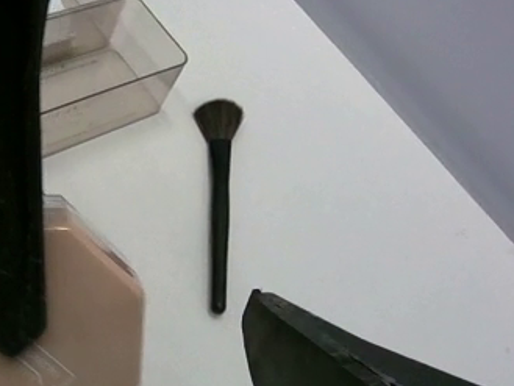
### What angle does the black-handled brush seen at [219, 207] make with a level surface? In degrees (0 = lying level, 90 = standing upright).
0 degrees

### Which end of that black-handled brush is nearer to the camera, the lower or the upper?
lower

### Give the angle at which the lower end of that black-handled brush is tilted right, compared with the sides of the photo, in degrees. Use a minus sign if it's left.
0

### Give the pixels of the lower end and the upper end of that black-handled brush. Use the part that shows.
[218, 314] and [219, 99]

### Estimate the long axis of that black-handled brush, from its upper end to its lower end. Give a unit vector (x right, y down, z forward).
[0.03, 0.82, -0.56]

